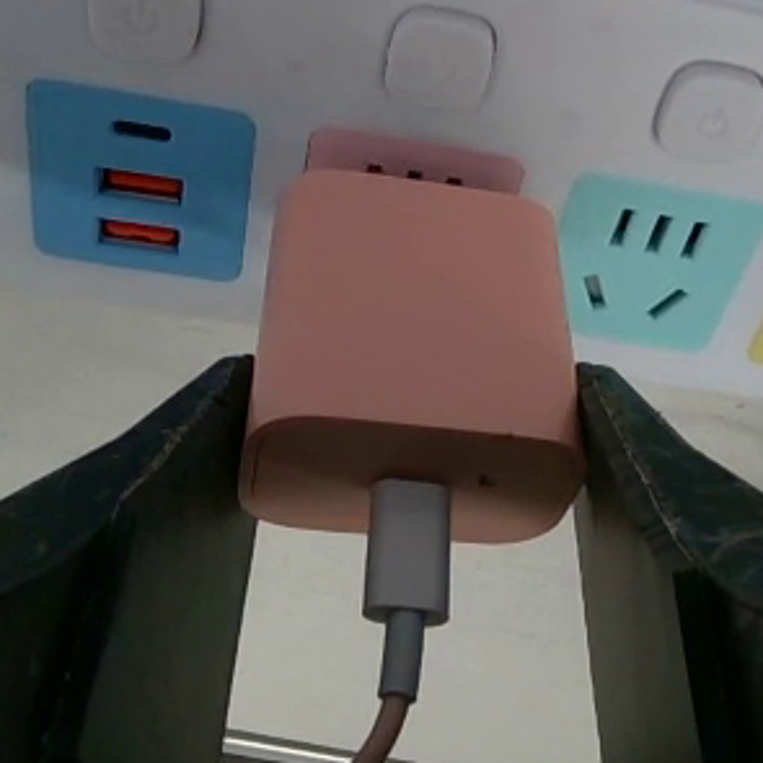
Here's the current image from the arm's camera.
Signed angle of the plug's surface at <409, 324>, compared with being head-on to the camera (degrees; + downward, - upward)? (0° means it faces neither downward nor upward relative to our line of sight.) -38
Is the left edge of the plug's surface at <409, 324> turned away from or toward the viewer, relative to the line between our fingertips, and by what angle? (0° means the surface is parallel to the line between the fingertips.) Toward by 10 degrees.
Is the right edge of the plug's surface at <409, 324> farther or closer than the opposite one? Farther.
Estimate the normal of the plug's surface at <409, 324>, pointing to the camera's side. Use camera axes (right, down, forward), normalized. x=0.11, y=-0.57, z=-0.81
